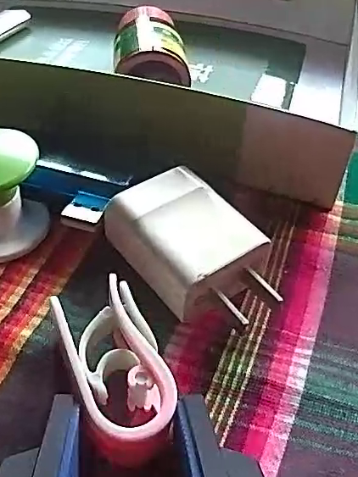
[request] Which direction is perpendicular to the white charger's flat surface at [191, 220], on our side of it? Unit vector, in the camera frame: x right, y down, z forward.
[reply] [0.07, -0.67, -0.74]
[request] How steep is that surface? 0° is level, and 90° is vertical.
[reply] 2 degrees
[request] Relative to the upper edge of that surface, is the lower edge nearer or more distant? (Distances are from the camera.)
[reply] nearer
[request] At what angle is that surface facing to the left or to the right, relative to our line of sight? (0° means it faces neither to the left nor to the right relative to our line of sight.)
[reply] 7 degrees to the right
